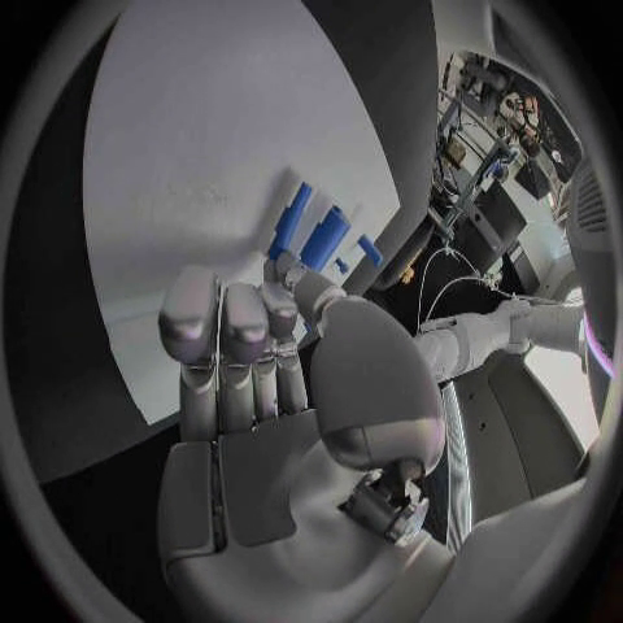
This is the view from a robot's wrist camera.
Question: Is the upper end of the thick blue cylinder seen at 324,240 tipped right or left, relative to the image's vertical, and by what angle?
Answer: 33 degrees right

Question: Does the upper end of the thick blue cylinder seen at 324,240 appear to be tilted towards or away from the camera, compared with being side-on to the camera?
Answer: Towards the camera

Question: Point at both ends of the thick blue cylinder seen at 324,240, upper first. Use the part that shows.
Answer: 342,213 and 307,266

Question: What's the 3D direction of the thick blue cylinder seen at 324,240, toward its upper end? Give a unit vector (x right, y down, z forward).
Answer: [0.58, -0.60, -0.55]

